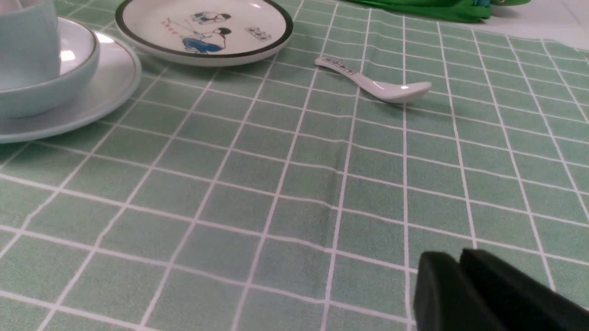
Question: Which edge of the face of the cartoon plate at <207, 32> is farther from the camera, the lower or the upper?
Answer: upper

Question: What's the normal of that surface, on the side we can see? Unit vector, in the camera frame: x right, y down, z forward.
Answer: x=0.10, y=-0.73, z=-0.67

